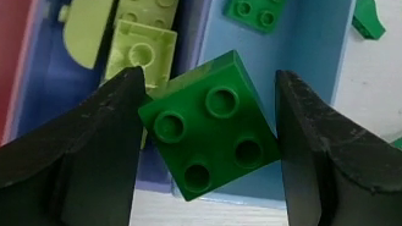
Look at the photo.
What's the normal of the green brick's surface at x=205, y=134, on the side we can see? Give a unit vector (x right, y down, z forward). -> x=-0.06, y=0.26, z=-0.96
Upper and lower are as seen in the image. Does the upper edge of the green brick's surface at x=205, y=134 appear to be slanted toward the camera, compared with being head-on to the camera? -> Yes.
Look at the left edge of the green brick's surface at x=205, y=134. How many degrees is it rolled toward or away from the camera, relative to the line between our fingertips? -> 0 degrees.
